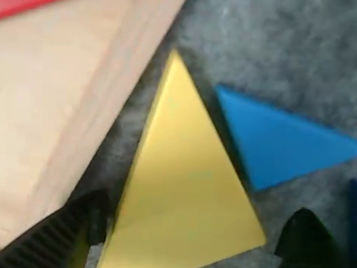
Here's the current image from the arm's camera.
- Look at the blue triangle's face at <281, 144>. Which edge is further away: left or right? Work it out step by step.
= Normal (right, down, forward): x=0.16, y=0.38, z=-0.91
Result: right
